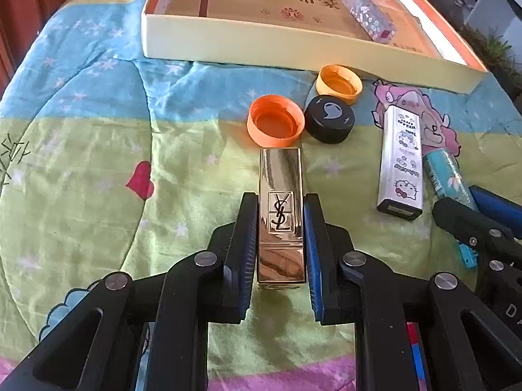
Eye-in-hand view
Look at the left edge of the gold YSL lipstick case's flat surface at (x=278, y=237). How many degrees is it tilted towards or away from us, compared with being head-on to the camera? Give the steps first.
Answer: Normal (right, down, forward): [-0.06, -0.32, -0.95]
Result: 1 degree away from us
